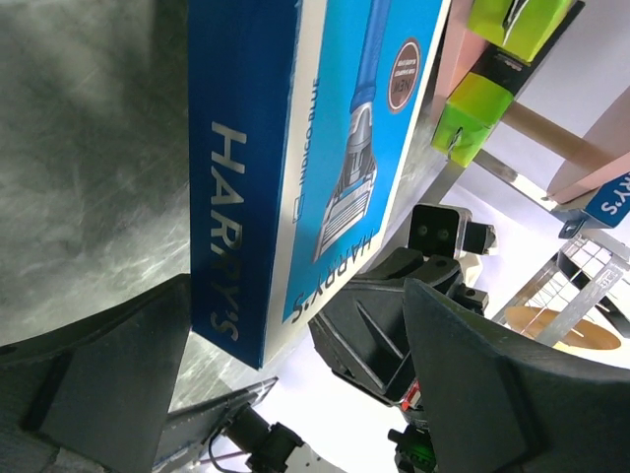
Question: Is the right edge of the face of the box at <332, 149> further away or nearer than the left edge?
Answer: further away

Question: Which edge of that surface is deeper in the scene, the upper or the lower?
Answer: lower

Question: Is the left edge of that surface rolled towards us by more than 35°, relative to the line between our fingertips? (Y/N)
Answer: Y

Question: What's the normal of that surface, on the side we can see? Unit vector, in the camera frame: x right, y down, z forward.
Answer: x=0.85, y=0.36, z=-0.39

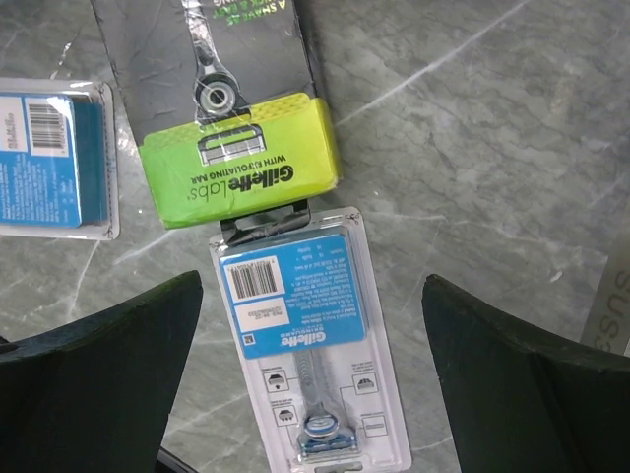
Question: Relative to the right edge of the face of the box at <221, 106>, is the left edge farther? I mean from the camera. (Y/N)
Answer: Y

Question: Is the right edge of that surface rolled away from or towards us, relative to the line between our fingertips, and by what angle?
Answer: 3° towards

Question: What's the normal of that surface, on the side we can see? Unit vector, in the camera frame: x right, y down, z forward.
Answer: x=-0.09, y=0.20, z=-0.98

